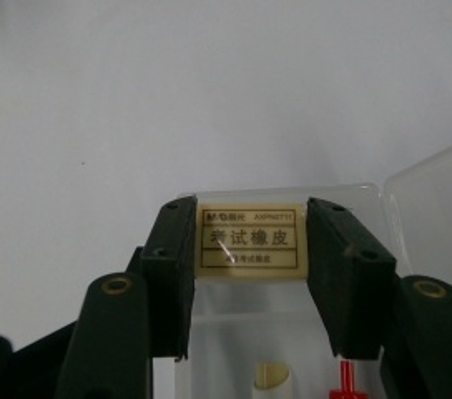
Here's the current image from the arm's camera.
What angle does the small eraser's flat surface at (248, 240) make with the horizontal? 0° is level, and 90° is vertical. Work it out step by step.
Normal (right, down, forward): x=-0.06, y=-0.36, z=-0.93
Up: x=-0.01, y=-0.36, z=-0.93
Result: 3 degrees

